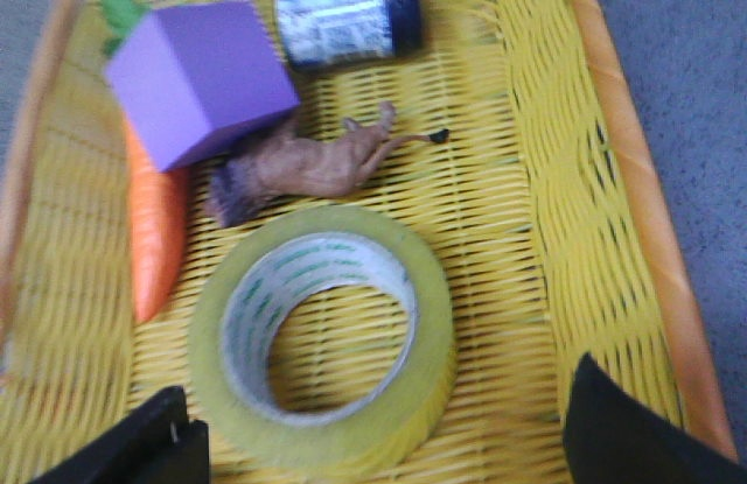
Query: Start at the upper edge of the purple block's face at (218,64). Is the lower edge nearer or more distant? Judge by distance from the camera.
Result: Nearer.
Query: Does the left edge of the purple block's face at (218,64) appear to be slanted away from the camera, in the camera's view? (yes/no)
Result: No.
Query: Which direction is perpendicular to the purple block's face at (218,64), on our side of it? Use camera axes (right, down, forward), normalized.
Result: x=0.66, y=-0.29, z=-0.69
